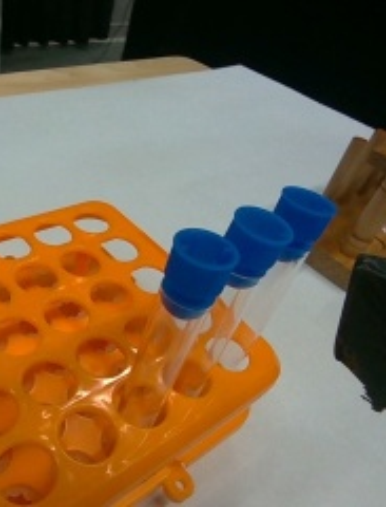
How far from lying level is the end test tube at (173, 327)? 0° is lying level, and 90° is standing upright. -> 87 deg
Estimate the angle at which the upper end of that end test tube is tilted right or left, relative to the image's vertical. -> 23 deg right
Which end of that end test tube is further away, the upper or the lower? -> the lower end
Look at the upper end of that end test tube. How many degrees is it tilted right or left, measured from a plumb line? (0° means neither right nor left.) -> 1 deg left
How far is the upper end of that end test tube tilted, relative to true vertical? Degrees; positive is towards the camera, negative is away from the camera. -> 3
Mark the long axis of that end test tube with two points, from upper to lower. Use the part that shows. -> (214, 232) and (131, 423)
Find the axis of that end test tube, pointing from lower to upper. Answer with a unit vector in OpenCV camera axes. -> x=0.28, y=-0.72, z=-0.63
